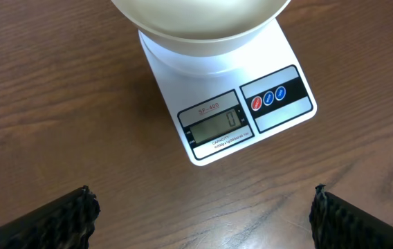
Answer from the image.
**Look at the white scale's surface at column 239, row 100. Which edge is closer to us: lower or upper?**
lower

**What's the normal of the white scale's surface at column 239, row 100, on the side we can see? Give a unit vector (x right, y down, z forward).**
x=0.00, y=-0.07, z=-1.00

